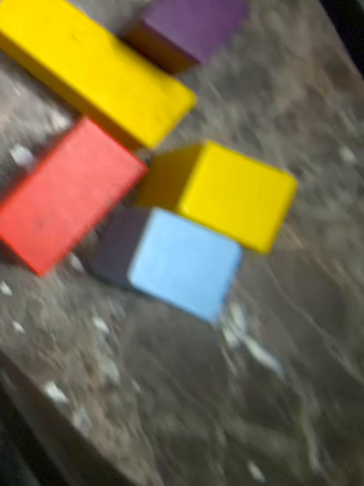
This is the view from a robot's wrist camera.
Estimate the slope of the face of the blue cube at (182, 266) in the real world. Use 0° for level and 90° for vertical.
1 degree
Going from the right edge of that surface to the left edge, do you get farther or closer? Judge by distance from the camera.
closer
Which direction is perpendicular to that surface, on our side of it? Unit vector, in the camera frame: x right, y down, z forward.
[0.52, 0.04, -0.85]
